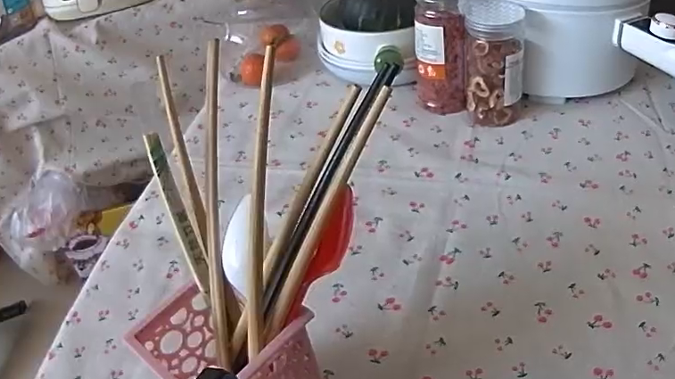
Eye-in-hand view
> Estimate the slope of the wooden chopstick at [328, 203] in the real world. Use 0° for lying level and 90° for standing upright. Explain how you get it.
Ends: upper [388, 85]; lower [274, 323]
Axis, lower to upper (right, down, forward): x=0.41, y=-0.84, z=-0.35
Up: x=-0.15, y=-0.79, z=-0.59
Result: 54°
